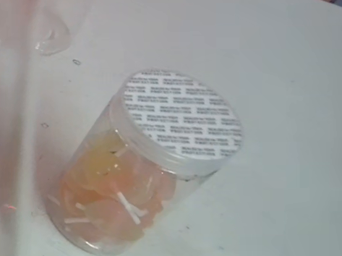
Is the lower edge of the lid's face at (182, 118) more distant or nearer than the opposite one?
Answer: nearer
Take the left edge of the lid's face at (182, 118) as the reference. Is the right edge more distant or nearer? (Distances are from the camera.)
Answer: more distant
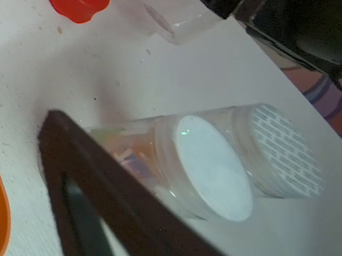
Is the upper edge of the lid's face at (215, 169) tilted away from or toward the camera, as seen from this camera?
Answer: away
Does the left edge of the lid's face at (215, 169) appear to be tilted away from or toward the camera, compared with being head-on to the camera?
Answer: toward
